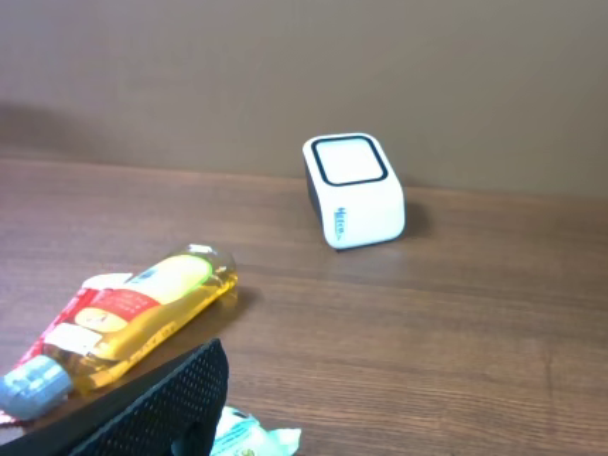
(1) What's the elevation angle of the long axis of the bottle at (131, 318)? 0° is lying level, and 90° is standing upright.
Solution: 4 degrees.
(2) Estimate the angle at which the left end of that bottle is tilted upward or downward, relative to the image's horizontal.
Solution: Down by 35 degrees.
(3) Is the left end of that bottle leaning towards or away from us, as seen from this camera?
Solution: Towards.
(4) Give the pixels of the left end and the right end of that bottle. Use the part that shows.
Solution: (1, 409) and (226, 251)
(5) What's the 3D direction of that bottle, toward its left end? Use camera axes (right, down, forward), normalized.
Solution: x=-0.59, y=0.49, z=-0.64
